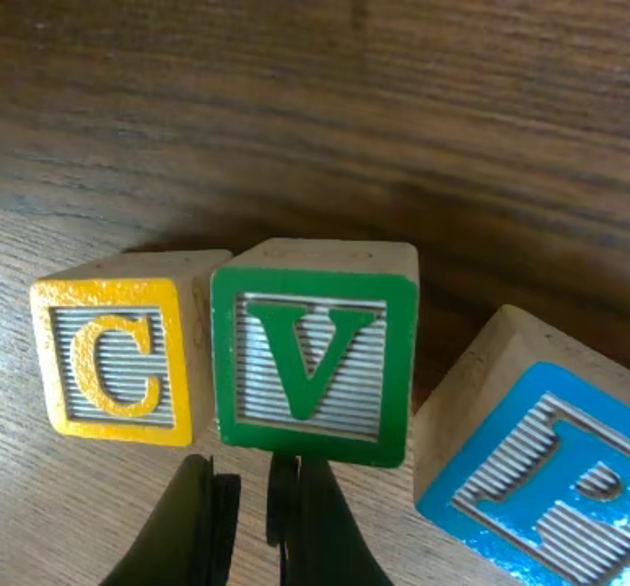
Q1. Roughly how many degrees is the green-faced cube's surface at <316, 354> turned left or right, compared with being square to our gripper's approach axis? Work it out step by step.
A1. Normal (right, down, forward): [-0.11, 0.24, -0.96]
Fingers: [-0.16, -0.42, 0.90]
Result: left by 16°

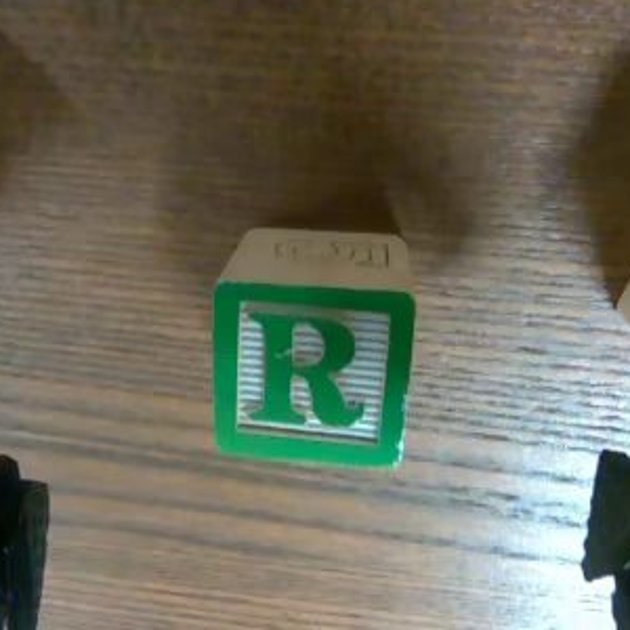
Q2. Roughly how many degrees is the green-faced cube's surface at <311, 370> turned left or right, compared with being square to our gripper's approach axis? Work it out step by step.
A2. Normal (right, down, forward): [-0.08, 0.38, -0.92]
Fingers: [-0.04, -0.50, 0.87]
Result: left by 7°

